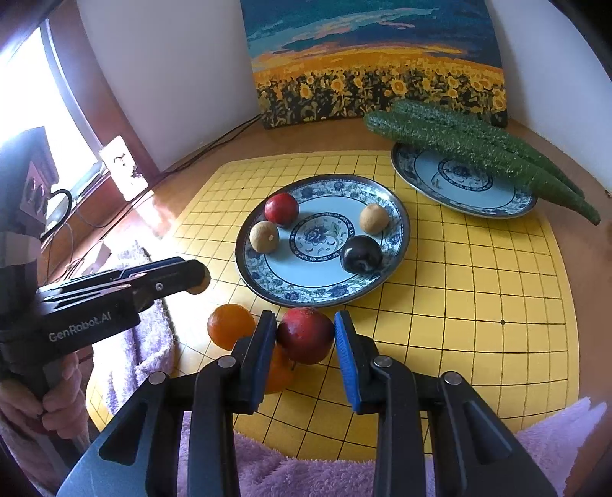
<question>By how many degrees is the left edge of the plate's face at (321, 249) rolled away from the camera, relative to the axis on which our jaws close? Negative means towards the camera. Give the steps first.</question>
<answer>Normal (right, down, forward): [-0.26, -0.63, -0.73]
Line between the fingertips: [1.00, 0.00, 0.00]
Result: 15</answer>
